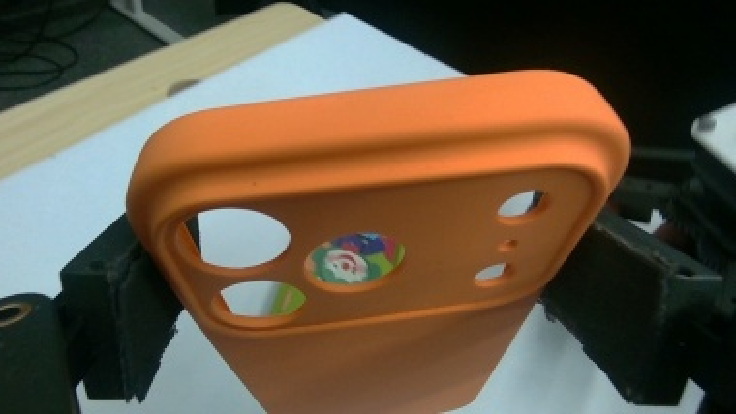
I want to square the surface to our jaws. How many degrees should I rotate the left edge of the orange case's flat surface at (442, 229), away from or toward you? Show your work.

Normal (right, down, forward): x=0.15, y=0.73, z=-0.67
Line between the fingertips: x=0.99, y=0.00, z=0.10
Result: Turn it away from me by 5°

